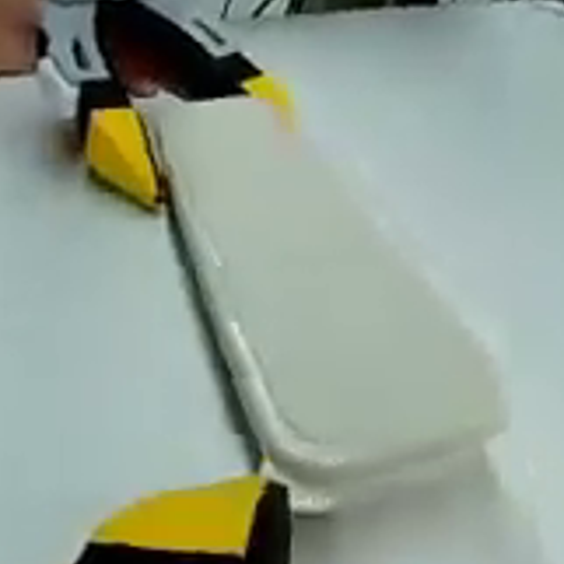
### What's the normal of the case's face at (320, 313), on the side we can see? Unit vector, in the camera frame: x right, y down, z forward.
x=-0.07, y=-0.84, z=-0.55

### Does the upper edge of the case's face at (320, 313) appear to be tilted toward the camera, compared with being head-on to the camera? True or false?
False

